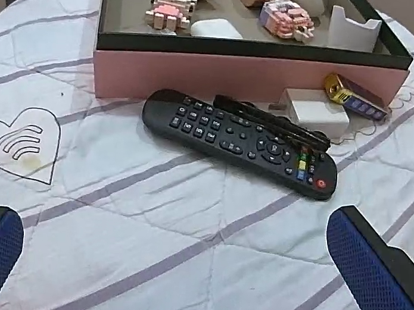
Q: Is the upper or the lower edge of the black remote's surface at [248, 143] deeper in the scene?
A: upper
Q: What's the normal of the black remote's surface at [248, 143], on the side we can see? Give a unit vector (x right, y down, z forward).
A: (0.24, -0.59, -0.77)
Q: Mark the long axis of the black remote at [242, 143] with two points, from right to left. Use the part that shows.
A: [337, 183] and [146, 102]
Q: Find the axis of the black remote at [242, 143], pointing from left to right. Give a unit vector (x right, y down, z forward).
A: (0.92, 0.40, -0.02)
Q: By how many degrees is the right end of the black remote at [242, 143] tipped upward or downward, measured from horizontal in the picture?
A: 23° down
